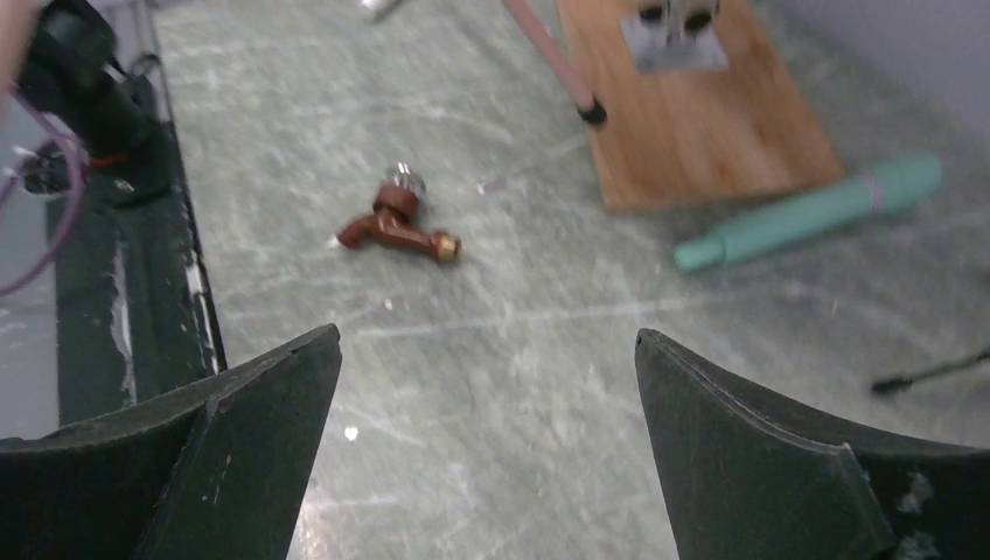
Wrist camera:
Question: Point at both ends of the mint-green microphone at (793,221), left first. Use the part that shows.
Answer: (675,262) and (942,168)

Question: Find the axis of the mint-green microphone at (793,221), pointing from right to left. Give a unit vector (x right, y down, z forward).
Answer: (-0.95, 0.32, -0.04)

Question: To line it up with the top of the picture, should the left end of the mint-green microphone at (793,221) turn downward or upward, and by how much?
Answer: Turn it 19° up.

